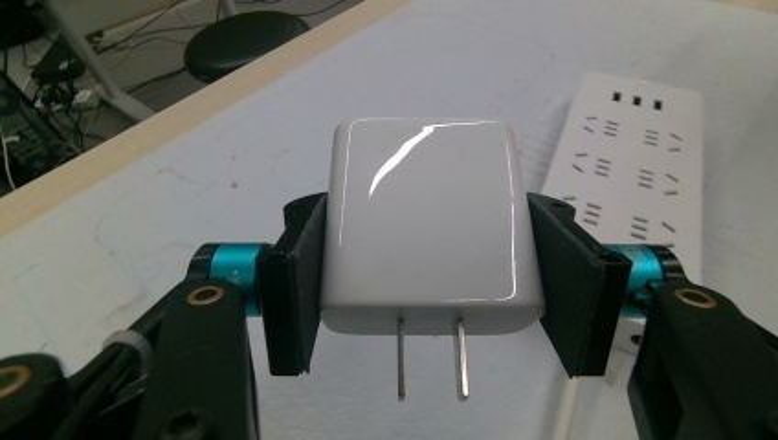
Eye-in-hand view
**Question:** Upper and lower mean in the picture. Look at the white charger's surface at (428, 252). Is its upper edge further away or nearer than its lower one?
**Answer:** further away

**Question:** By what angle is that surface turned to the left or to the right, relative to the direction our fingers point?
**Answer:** to the left by 5 degrees

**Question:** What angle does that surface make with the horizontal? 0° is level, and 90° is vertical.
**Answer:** 18 degrees

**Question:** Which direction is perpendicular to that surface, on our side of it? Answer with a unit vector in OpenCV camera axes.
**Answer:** (-0.07, -0.37, -0.92)

